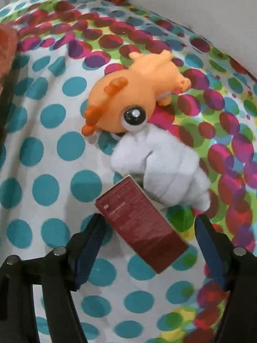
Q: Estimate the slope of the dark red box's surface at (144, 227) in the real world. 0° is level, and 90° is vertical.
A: 6°
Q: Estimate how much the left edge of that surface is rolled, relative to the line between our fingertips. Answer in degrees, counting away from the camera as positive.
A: -5
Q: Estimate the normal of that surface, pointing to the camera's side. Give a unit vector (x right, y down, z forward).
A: x=-0.01, y=-0.16, z=-0.99
